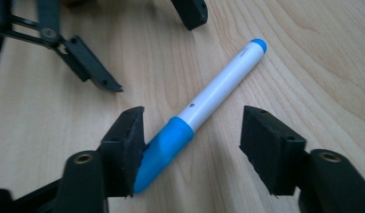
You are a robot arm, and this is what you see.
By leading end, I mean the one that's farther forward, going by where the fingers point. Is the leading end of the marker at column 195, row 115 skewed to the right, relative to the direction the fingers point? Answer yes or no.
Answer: yes
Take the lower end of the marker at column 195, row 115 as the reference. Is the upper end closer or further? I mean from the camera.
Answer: further
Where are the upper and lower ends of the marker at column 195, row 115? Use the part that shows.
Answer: column 263, row 40 and column 129, row 187
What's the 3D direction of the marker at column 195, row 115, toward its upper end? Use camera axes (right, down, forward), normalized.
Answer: [0.65, -0.67, 0.36]
